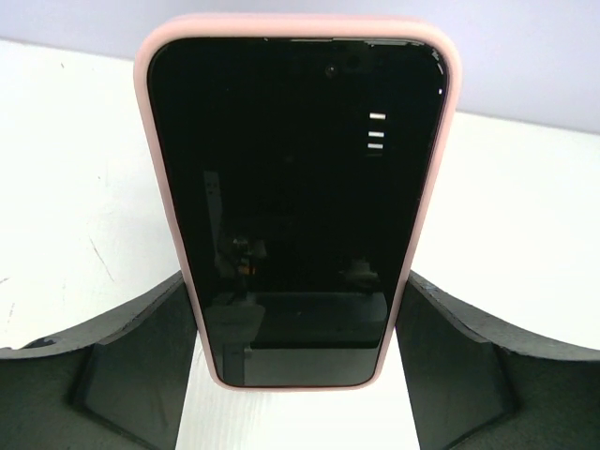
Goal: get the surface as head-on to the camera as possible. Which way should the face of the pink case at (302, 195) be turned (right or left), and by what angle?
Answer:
Turn it left by 1 degree
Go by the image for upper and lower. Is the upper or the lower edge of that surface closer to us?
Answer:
Upper
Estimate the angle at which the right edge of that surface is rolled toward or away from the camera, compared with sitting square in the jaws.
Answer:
Away by 1 degree
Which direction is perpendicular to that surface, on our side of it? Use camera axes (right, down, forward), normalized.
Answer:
x=0.01, y=0.58, z=-0.81
